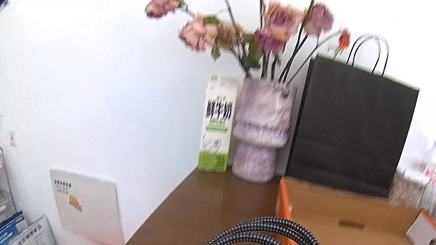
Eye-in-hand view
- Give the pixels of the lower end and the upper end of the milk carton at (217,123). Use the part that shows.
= (212,171) and (223,75)
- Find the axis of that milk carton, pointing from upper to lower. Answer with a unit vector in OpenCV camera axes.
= [-0.10, 0.98, 0.15]
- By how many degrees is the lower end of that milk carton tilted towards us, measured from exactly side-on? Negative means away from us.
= -9
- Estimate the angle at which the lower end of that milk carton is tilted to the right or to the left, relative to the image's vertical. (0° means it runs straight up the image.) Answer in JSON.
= {"direction": "left", "degrees": 7}
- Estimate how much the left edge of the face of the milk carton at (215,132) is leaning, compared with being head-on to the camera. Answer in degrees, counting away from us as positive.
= 2
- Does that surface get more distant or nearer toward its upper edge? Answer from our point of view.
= Nearer.
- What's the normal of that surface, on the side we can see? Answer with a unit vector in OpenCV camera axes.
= [-0.03, 0.16, -0.99]
